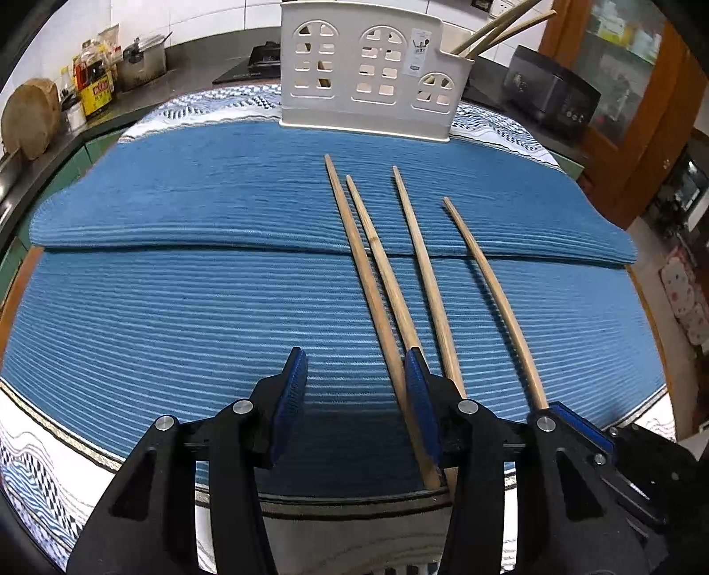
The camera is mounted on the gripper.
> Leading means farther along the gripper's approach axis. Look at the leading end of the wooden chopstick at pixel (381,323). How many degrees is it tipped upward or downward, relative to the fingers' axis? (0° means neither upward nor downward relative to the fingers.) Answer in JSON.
{"direction": "up", "degrees": 48}
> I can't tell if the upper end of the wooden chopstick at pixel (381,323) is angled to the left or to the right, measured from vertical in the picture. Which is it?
Left
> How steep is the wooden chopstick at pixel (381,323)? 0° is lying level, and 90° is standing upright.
3 degrees
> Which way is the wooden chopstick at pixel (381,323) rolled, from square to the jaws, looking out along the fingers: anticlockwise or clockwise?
Anticlockwise
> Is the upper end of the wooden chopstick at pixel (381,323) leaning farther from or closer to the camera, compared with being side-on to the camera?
Farther
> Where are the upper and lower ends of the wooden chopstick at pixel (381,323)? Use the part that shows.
(326,154) and (431,490)
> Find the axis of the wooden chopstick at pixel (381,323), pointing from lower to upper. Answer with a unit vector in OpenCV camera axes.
[-0.25, -0.87, 0.43]
